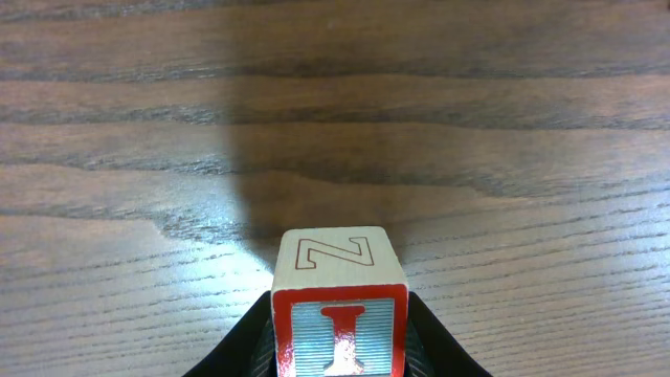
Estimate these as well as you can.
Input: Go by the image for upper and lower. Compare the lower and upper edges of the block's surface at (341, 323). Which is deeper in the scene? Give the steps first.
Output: Normal (right, down, forward): x=0.07, y=0.29, z=-0.95
Result: the lower edge
